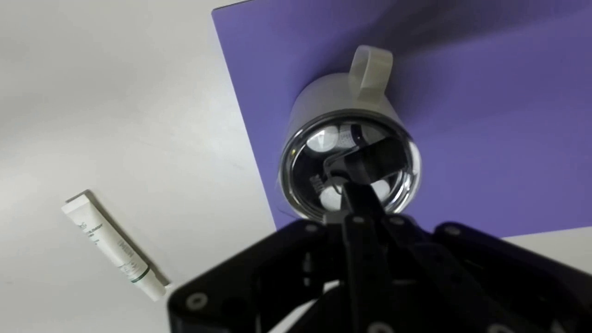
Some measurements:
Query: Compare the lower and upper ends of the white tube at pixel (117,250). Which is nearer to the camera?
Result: The upper end
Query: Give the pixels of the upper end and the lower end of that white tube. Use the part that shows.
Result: (70,201) and (162,296)
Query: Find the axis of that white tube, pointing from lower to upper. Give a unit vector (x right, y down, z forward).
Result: (-0.49, -0.79, -0.35)
